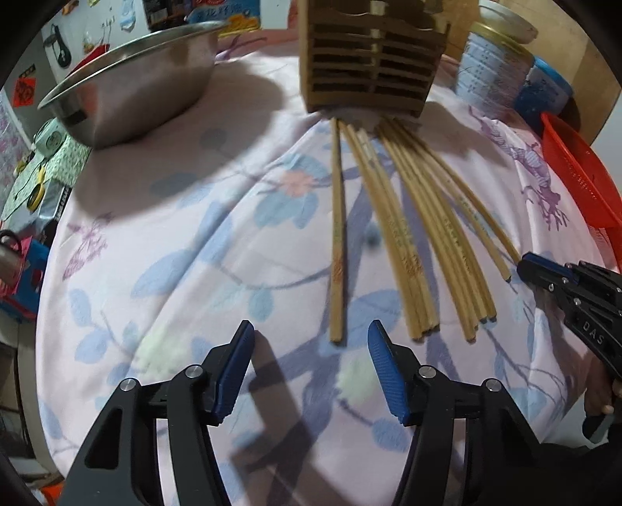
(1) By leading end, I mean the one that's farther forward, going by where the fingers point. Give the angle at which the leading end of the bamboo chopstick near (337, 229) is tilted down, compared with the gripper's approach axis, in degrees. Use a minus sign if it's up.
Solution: -49
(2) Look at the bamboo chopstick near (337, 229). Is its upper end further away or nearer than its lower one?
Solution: Further away
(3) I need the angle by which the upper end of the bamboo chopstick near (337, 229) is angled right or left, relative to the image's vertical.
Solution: 0 degrees
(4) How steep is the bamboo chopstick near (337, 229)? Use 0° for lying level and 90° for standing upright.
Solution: 1 degree
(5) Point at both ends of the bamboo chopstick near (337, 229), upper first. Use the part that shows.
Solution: (335, 118) and (336, 342)
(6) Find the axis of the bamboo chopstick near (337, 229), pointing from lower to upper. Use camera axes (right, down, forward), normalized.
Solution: (0.05, -0.88, 0.47)
